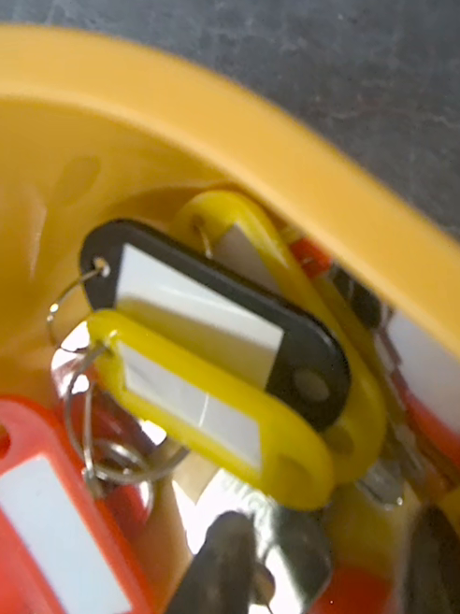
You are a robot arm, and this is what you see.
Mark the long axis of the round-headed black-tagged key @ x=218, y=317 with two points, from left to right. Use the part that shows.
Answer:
x=84, y=240 and x=350, y=392
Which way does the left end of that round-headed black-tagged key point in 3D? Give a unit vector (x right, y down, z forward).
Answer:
x=-0.85, y=-0.45, z=0.28
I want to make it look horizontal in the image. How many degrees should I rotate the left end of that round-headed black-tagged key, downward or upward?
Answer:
turn it 30° down
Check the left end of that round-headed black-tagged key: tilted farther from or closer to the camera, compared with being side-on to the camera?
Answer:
farther
